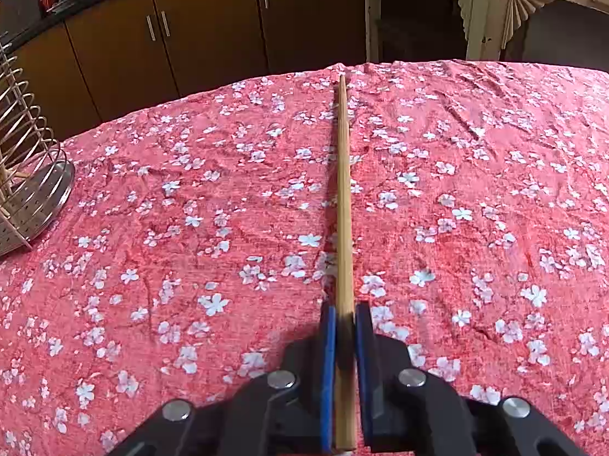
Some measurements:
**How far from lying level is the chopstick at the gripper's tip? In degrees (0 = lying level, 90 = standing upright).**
0°

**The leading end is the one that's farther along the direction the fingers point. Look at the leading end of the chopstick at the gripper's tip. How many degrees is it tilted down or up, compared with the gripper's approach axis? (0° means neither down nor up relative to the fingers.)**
up by 35°

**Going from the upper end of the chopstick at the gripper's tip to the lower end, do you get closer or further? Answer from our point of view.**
closer

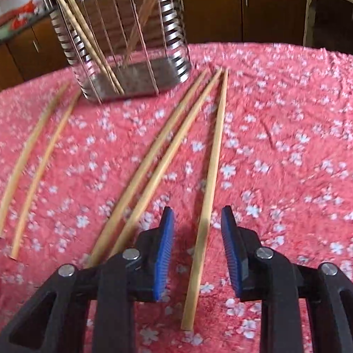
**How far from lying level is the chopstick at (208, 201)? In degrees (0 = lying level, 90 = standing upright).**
0°

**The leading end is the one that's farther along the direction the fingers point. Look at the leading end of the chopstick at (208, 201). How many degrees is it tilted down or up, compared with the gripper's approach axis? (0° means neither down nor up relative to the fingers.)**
up by 38°

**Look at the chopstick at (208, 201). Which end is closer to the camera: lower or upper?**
the lower end

